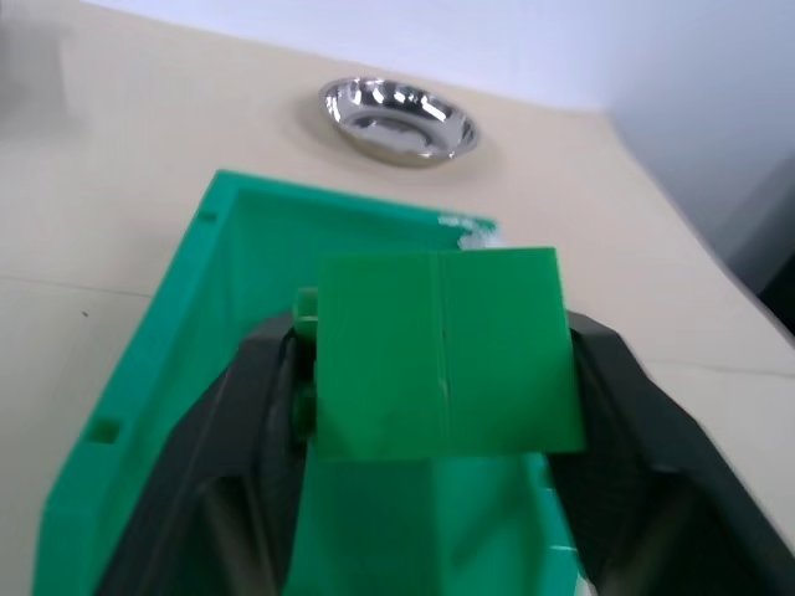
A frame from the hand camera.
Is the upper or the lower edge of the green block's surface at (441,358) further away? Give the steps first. Normal (right, down, forward): [-0.04, -0.26, -0.96]
Result: upper
